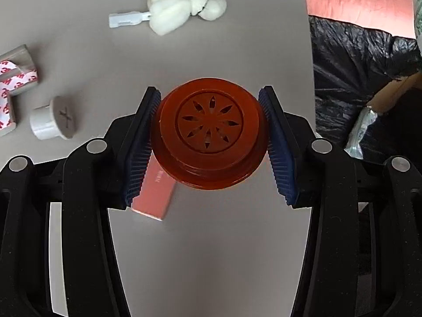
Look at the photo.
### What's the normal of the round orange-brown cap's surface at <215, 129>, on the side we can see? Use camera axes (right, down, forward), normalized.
x=-0.01, y=-0.16, z=-0.99

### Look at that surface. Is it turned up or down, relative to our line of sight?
Up.

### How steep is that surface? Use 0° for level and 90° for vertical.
10 degrees.

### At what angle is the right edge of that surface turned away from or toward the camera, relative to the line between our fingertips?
1 degree toward.

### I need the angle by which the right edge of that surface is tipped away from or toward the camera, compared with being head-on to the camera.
1 degree away.

